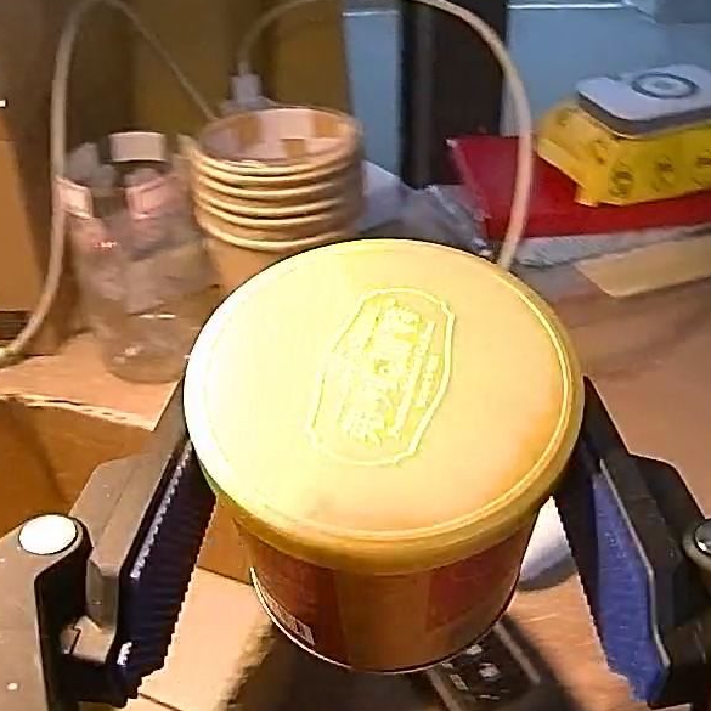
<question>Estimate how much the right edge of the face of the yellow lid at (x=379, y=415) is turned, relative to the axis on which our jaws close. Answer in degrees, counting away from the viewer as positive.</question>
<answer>-1</answer>
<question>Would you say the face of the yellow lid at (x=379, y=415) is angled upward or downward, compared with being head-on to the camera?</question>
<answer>Upward.</answer>
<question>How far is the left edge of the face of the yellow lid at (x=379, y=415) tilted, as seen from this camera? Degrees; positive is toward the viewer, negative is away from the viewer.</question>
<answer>-2</answer>
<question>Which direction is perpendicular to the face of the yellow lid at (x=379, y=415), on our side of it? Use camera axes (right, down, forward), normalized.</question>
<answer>x=-0.05, y=-0.62, z=-0.78</answer>
